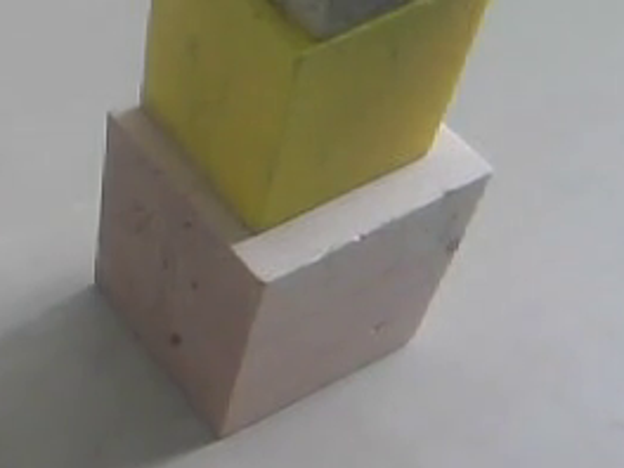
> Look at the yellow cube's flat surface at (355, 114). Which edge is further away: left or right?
The right edge.
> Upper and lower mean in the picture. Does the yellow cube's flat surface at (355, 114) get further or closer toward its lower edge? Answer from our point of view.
Further.
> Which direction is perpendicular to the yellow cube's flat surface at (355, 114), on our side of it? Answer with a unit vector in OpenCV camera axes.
(0.59, 0.65, -0.48)
